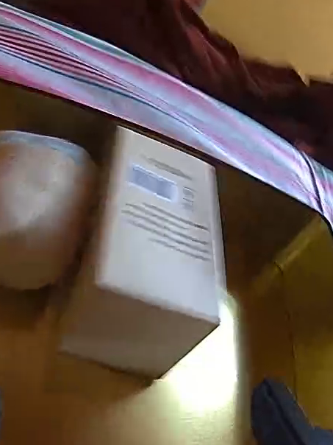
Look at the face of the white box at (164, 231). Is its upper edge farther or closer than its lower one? farther
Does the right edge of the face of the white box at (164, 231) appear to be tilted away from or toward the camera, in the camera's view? away from the camera
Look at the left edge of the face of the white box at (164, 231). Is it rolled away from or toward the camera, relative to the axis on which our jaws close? toward the camera
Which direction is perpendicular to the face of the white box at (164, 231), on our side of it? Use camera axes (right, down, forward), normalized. x=0.46, y=-0.63, z=-0.62
